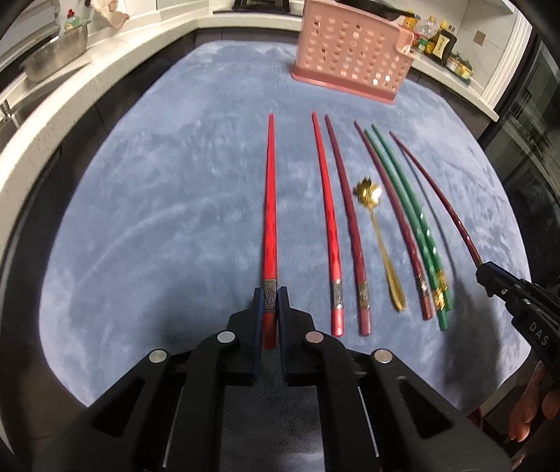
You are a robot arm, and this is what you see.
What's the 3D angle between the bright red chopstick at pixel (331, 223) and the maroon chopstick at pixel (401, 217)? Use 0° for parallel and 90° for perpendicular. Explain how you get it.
Ends: lower (338, 336); upper (313, 112)
Axis, upper to lower (right, down, forward): (-0.01, 0.90, -0.43)
Other ends: upper (354, 120); lower (428, 319)
Other axis, lower to upper: (-0.11, -0.90, 0.43)
Result: 7°
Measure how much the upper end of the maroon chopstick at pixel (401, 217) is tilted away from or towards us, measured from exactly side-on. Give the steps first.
Ends: upper (354, 120); lower (428, 319)
Axis, lower to upper (right, down, forward): (-0.11, -0.90, 0.43)
Result: 28° away from us
